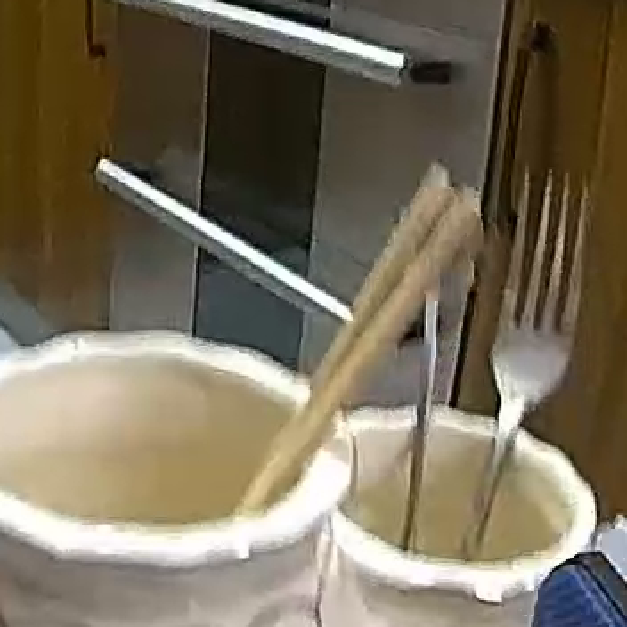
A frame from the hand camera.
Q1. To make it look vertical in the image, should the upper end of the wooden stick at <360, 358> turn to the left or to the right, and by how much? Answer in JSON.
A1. {"turn": "left", "degrees": 36}

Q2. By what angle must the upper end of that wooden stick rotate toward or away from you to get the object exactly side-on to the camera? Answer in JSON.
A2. {"turn": "away", "degrees": 16}

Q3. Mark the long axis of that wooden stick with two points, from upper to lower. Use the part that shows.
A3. <475, 196> and <239, 517>

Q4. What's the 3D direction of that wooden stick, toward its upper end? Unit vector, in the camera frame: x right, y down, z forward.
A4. (0.56, -0.79, -0.26)

